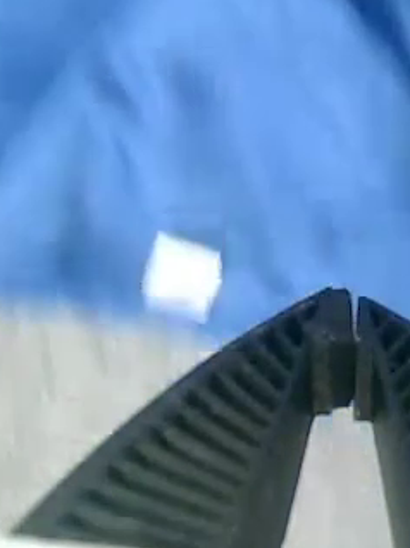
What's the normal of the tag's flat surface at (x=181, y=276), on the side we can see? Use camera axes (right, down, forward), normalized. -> [-0.23, 0.46, -0.86]
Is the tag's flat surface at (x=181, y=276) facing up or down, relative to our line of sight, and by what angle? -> Down by 28 degrees.
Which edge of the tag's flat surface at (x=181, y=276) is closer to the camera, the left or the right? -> Right.
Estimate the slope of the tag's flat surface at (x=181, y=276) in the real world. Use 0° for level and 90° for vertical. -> 1 degree.
